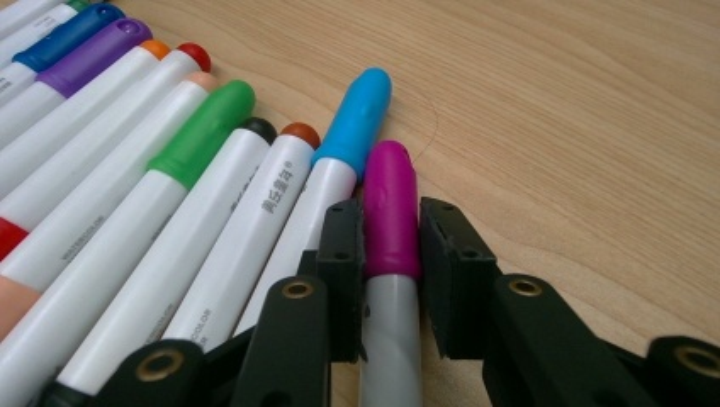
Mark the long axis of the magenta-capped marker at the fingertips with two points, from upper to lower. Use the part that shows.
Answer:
(389, 141) and (393, 279)
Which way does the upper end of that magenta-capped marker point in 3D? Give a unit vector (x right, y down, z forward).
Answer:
x=0.03, y=-0.80, z=0.60
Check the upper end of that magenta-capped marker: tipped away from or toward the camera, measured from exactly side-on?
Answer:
Away
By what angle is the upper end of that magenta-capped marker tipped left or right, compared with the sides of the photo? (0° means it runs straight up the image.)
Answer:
1° left
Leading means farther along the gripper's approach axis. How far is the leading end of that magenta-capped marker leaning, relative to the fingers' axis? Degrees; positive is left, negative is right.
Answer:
-2
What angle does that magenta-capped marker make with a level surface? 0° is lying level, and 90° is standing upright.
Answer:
6°
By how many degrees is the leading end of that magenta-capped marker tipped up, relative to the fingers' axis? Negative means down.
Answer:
35
